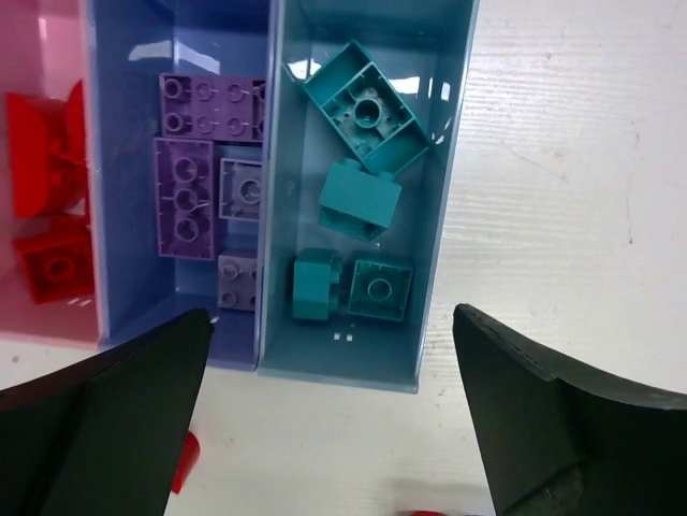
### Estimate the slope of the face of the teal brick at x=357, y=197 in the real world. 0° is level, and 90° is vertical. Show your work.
Normal (right, down, forward): x=0.04, y=-0.01, z=-1.00
Up: x=-0.05, y=0.25, z=-0.97
Result: 16°

